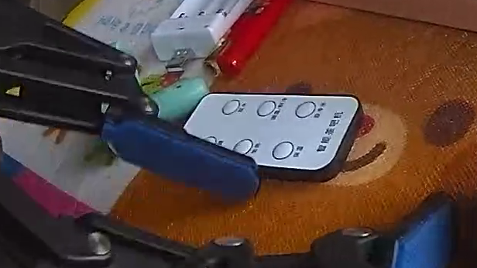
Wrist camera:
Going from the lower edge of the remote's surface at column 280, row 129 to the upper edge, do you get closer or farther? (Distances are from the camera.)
Farther
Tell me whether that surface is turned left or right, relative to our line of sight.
Left
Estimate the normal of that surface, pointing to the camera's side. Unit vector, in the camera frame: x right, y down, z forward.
x=-0.41, y=-0.71, z=-0.57
